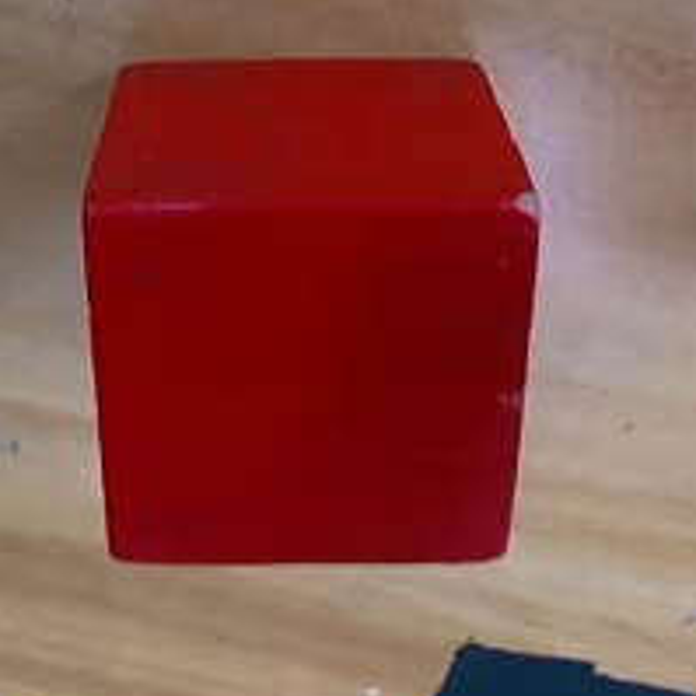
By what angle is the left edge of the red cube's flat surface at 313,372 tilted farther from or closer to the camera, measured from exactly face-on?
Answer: Closer by 2 degrees
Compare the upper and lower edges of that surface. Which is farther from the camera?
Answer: Lower
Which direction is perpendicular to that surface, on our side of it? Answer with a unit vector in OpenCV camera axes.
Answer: [0.06, 0.49, -0.87]
